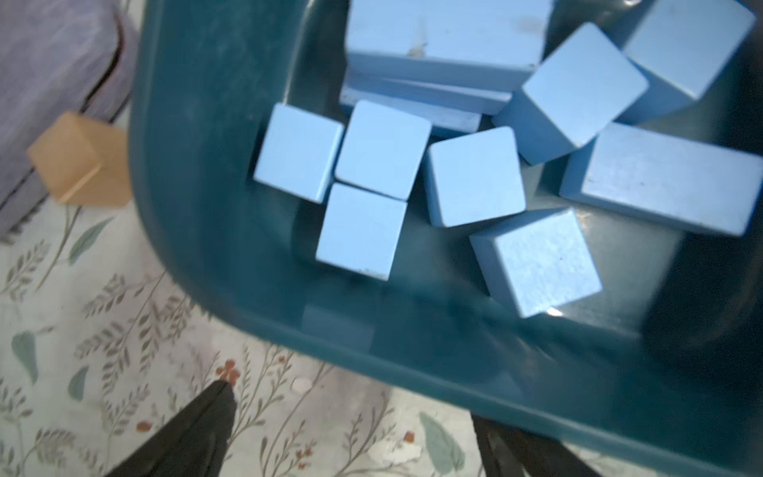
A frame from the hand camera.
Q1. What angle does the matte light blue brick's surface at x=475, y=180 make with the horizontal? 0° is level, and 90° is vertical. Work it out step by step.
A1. Normal (right, down, forward): x=-0.10, y=0.06, z=-0.99
Up: x=-0.06, y=0.11, z=-0.99
Result: 3°

